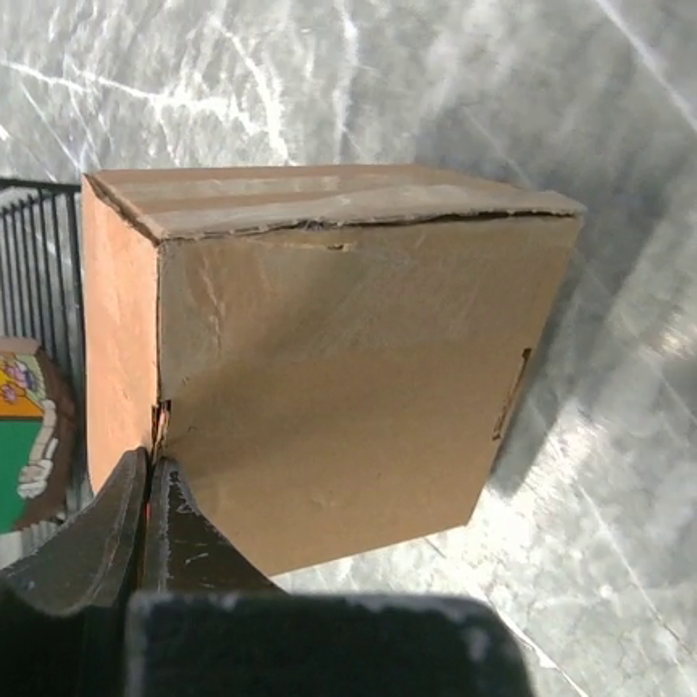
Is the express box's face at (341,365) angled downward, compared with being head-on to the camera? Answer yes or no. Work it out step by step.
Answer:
Normal (right, down, forward): [0.56, 0.44, -0.70]
Result: Yes
